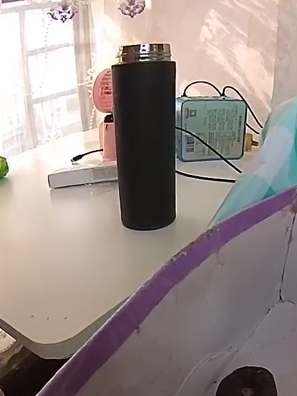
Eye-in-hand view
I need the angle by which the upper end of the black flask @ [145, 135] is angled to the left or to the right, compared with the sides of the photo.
Left by 1 degree.
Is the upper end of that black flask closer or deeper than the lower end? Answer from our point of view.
Closer.
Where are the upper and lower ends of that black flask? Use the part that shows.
[145, 43] and [149, 230]
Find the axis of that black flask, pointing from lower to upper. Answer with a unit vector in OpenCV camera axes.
(-0.05, -0.93, -0.36)
